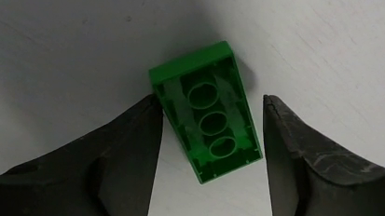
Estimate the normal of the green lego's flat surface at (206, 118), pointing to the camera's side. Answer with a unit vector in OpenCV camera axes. (0.19, 0.61, -0.77)
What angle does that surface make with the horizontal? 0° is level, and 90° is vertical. 3°
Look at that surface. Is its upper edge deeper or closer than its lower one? closer
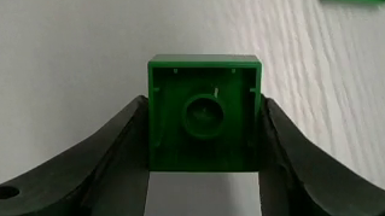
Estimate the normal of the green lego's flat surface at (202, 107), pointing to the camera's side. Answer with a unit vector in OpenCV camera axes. (0.02, 0.10, -1.00)
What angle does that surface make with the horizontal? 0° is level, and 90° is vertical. 6°
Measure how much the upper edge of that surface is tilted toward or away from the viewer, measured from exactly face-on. 6° toward the viewer
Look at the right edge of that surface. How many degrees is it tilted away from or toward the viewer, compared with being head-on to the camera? 2° away from the viewer
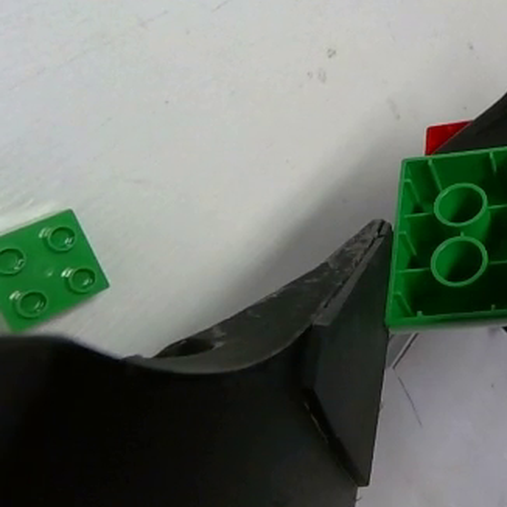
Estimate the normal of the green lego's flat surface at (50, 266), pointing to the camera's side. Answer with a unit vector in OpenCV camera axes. (0.50, -0.02, -0.87)
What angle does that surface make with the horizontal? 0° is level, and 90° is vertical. 1°
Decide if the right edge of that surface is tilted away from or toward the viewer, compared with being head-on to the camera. away from the viewer
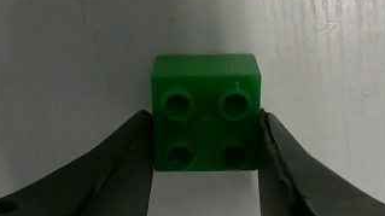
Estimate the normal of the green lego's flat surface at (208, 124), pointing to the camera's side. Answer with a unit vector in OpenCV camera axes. (-0.05, 0.38, -0.92)
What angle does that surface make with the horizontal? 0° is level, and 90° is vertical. 3°
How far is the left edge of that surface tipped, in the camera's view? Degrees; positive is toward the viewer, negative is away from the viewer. -1
